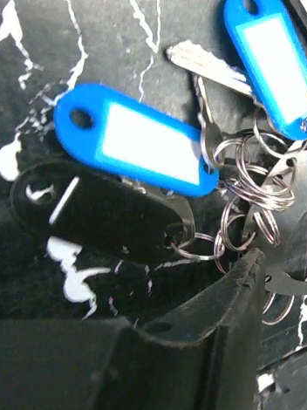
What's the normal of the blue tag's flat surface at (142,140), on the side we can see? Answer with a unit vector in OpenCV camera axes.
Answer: (0.45, 0.09, -0.89)
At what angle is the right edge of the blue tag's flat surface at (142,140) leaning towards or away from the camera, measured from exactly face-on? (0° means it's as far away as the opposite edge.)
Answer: 26 deg away
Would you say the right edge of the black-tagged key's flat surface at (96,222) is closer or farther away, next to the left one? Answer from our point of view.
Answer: farther away
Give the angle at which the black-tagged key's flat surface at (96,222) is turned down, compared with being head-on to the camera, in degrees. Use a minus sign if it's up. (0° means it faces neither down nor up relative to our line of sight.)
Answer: 20
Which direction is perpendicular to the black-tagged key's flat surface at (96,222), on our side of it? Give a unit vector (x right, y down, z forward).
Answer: (0.26, 0.31, -0.91)
